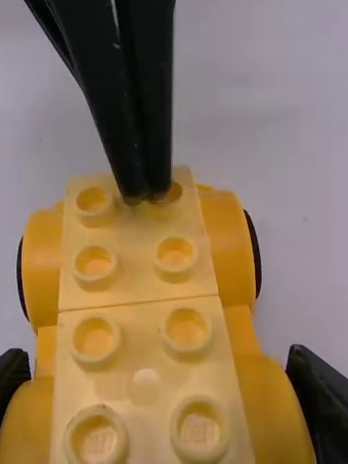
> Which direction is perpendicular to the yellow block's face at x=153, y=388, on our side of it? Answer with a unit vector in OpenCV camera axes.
[-0.03, -0.61, -0.79]
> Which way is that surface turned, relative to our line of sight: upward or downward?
upward
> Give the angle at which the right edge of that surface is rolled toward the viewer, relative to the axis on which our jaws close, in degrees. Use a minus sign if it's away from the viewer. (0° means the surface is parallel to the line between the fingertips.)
3
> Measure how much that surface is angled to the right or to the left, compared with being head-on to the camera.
4° to the left
